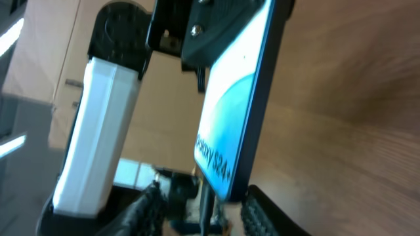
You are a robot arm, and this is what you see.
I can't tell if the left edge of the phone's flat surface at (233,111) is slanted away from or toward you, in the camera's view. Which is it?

away from me

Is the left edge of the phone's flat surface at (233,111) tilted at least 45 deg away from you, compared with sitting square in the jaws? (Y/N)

Y

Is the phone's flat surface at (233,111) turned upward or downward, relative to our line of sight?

upward

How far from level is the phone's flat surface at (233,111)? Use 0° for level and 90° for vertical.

2 deg

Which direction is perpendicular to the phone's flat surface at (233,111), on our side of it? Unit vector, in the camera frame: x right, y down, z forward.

(-0.93, -0.21, -0.31)

